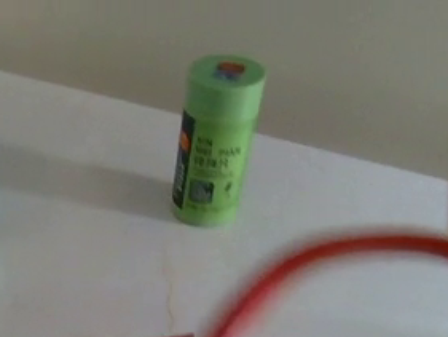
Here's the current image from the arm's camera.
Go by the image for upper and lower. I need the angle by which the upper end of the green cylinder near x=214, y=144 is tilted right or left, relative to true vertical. 0°
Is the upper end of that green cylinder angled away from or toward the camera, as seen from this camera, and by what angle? 27° toward
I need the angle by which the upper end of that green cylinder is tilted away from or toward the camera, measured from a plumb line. 3° away
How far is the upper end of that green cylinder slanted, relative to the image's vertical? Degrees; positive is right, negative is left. 11
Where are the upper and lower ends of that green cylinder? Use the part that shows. x=231, y=56 and x=198, y=225
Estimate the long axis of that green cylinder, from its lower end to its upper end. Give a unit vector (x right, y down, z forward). x=0.15, y=-0.87, z=-0.48
